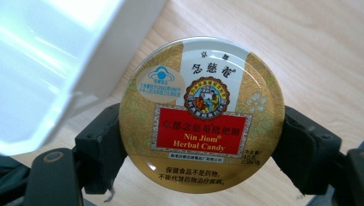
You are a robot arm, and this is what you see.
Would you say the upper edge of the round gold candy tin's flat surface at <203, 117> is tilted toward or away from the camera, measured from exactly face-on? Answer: Toward
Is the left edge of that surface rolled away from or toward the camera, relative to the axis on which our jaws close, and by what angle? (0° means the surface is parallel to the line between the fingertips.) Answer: 0°
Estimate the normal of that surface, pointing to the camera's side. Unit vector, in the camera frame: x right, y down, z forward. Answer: (0.01, 0.26, -0.96)
